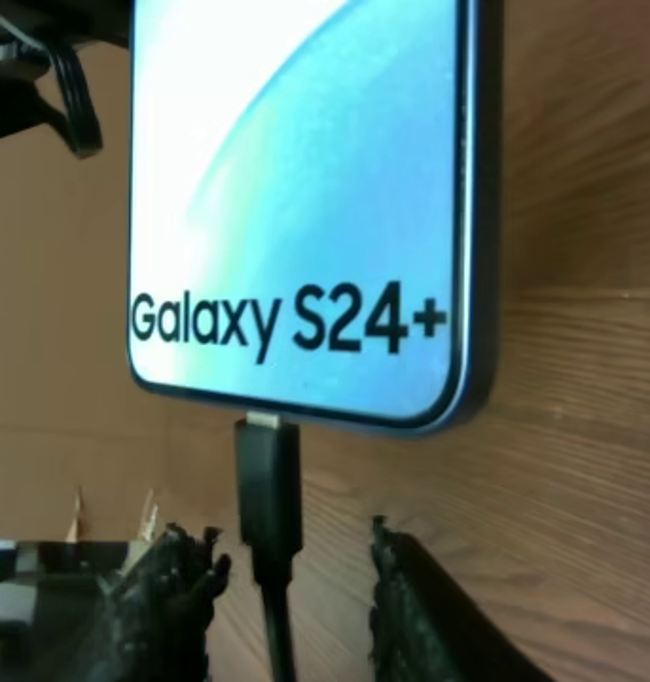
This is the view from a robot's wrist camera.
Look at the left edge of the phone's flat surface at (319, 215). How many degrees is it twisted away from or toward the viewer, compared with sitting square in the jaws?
Away by 43 degrees
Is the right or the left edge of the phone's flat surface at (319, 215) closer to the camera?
Right
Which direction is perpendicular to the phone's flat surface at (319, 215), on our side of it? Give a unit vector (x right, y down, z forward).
(-0.66, 0.01, -0.75)
